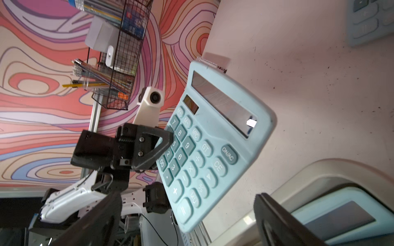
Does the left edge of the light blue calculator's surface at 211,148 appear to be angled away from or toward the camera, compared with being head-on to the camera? away from the camera
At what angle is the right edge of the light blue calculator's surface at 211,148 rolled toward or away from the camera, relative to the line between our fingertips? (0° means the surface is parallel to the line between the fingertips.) toward the camera by 48 degrees
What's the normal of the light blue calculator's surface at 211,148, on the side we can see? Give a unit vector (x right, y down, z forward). x=-0.72, y=-0.22, z=-0.66
